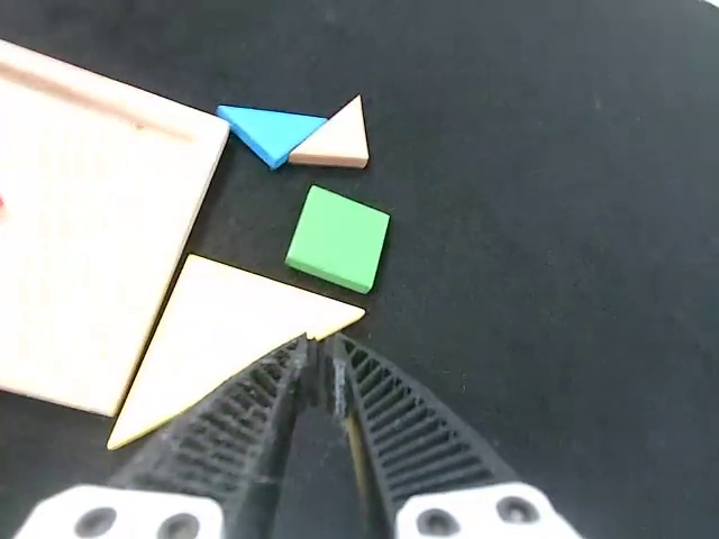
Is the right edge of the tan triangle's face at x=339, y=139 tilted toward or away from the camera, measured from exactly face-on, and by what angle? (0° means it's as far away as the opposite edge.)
away from the camera by 16 degrees
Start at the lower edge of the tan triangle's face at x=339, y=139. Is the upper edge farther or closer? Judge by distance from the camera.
farther
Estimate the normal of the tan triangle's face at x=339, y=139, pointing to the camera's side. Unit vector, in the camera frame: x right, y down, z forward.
(0.27, -0.31, -0.91)
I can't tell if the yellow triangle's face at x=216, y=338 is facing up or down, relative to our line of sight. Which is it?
up
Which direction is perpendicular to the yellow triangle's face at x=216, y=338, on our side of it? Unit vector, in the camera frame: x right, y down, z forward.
(0.26, -0.32, -0.91)
